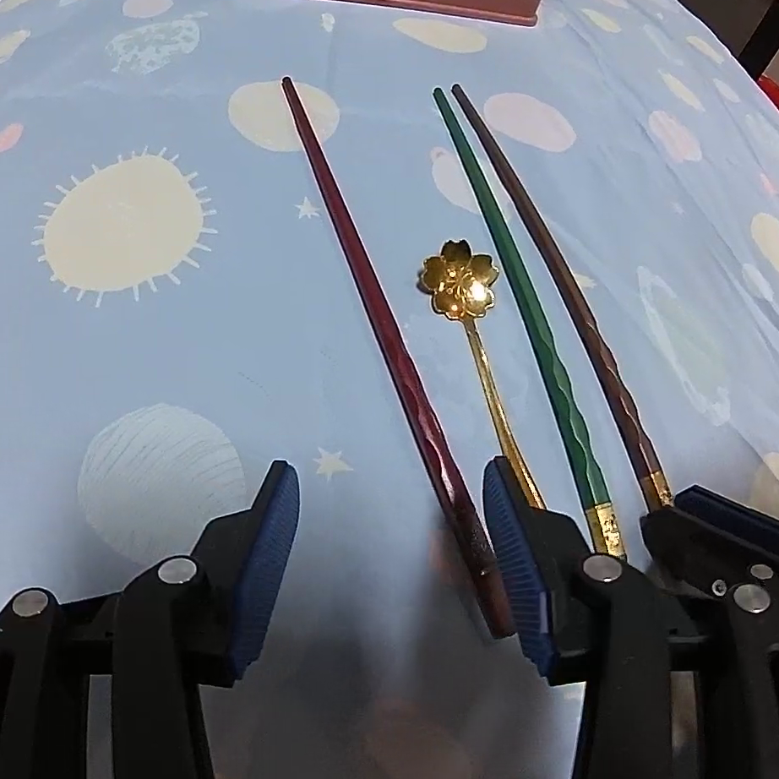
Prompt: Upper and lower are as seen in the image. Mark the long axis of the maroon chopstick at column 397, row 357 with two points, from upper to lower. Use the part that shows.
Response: column 284, row 78 and column 509, row 634

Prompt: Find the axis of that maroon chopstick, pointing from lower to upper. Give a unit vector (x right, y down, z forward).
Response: x=-0.35, y=-0.89, z=0.30

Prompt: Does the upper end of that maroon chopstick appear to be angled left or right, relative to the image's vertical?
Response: left

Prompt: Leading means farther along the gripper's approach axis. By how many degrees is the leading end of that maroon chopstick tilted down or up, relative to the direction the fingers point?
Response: up by 50 degrees

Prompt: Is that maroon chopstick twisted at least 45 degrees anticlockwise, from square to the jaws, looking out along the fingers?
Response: no

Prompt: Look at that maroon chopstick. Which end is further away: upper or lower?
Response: the upper end

